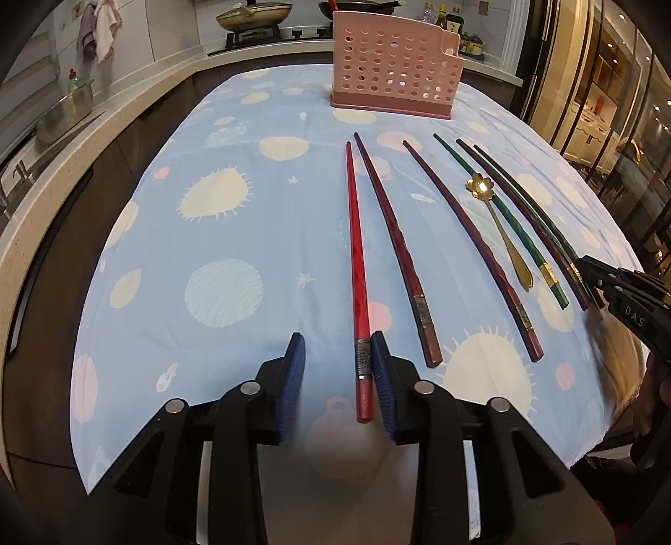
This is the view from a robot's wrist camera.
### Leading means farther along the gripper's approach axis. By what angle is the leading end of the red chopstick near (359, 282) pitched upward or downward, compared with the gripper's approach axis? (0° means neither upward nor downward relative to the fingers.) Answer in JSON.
{"direction": "up", "degrees": 40}

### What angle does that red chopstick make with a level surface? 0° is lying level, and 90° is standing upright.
0 degrees

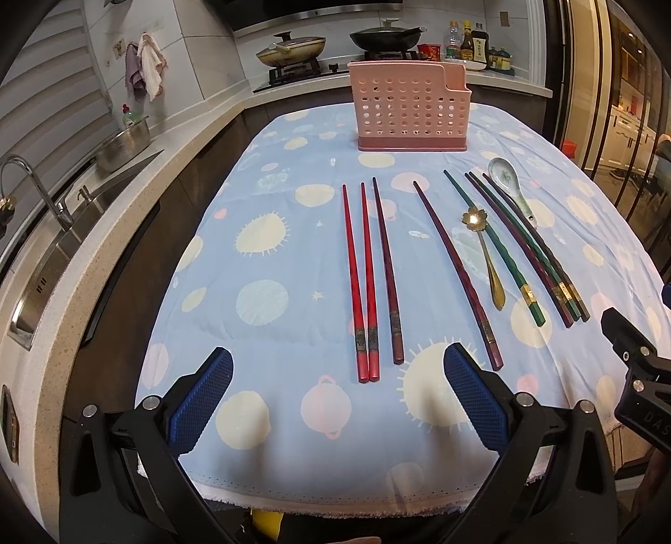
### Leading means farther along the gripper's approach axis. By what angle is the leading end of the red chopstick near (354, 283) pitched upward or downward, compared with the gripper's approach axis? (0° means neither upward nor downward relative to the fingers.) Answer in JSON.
{"direction": "up", "degrees": 35}

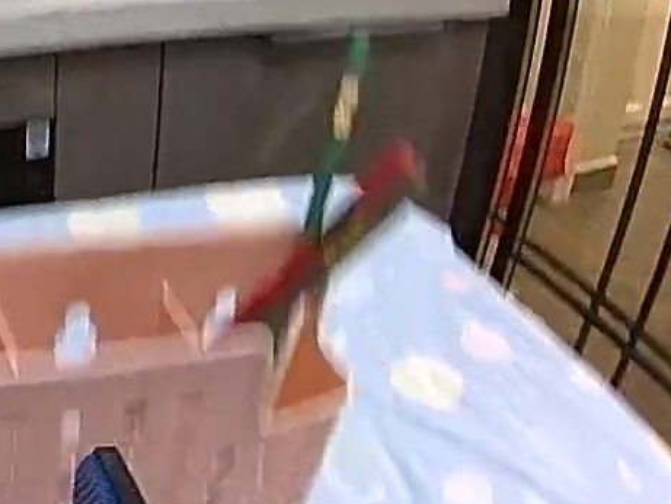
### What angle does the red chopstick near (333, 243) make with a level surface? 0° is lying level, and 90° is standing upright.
58 degrees

